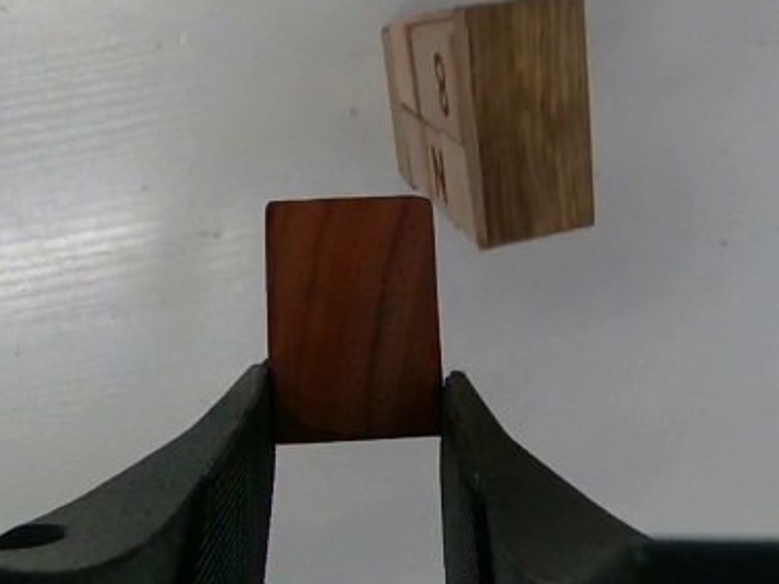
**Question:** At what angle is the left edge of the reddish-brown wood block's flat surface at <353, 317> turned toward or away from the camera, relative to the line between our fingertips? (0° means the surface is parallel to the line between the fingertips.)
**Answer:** Toward by 4°

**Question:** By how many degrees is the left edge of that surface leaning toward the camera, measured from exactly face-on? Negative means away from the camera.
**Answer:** 1

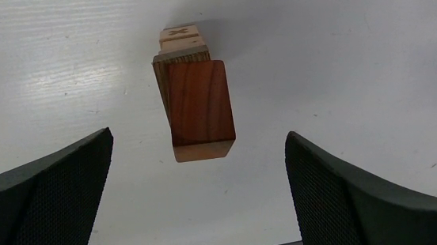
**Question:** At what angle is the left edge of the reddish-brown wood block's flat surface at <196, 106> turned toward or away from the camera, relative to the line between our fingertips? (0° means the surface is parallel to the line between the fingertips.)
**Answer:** Toward by 8°

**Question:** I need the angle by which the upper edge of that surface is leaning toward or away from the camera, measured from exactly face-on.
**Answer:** Toward by 24°

